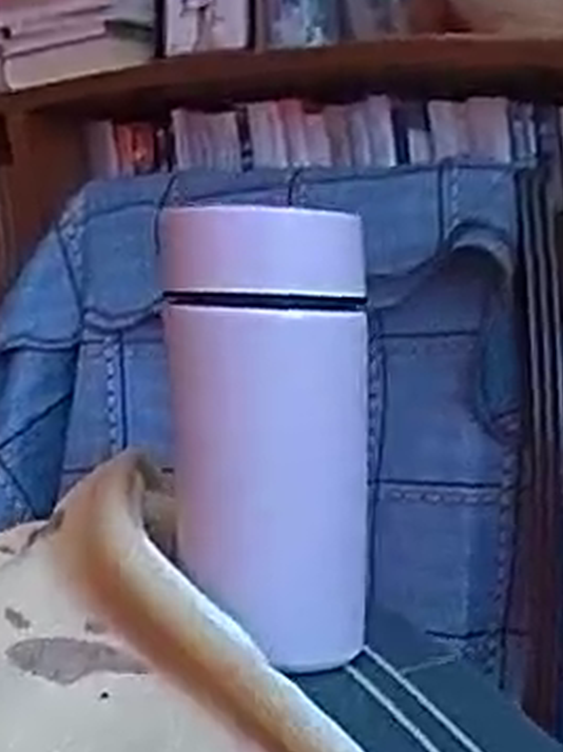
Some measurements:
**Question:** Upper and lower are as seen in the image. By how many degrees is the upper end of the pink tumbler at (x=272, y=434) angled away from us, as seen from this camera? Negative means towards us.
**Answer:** -10

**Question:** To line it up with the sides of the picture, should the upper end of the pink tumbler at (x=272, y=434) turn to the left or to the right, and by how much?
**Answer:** turn it to the right by 2°

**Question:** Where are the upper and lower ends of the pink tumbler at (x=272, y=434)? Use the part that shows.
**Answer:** (x=258, y=203) and (x=277, y=670)

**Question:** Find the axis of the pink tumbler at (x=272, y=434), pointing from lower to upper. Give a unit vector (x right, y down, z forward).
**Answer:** (0.00, -0.99, -0.13)

